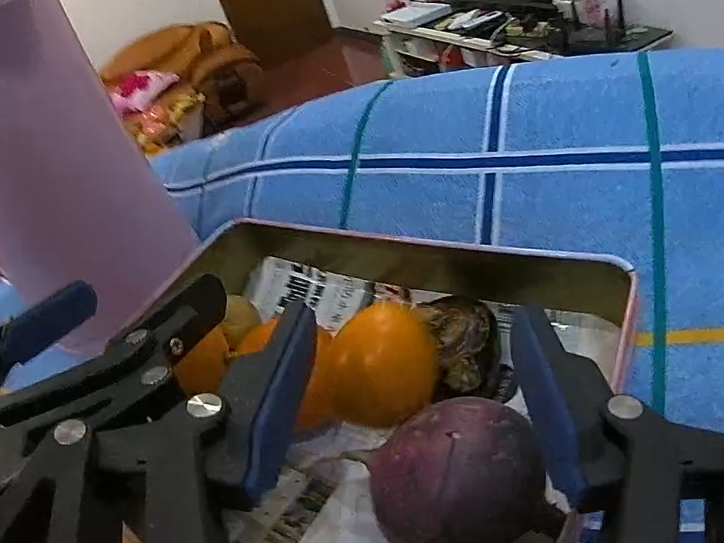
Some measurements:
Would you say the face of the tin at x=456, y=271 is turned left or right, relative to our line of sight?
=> Left
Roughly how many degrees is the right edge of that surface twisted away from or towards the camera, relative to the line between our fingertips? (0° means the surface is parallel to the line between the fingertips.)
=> Towards the camera by 25 deg
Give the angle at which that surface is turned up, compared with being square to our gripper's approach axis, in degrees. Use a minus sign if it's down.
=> -34
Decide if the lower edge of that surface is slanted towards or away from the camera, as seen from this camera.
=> Away from the camera
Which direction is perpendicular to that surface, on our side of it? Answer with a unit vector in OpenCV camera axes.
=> x=-0.47, y=0.77, z=-0.44
